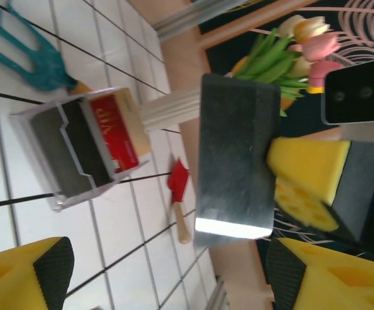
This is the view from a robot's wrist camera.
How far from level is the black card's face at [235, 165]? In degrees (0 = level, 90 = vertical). 50°.
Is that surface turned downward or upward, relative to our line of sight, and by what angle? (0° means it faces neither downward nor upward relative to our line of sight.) 5° down.
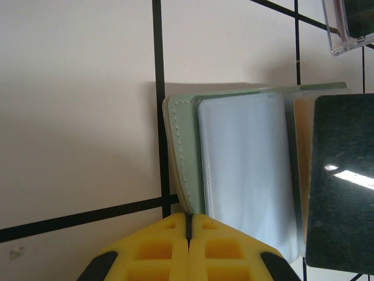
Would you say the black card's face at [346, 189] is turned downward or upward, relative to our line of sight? Down.
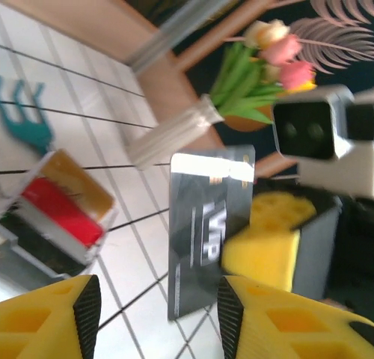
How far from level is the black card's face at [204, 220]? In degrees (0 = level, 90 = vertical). 46°.
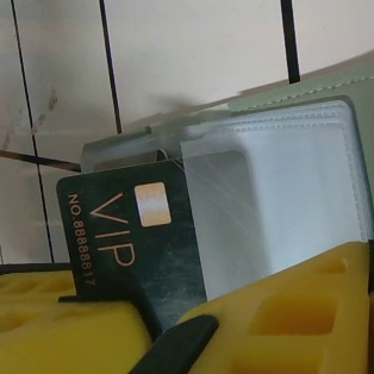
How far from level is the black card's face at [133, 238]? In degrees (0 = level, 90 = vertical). 29°.
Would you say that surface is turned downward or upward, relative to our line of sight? Down.
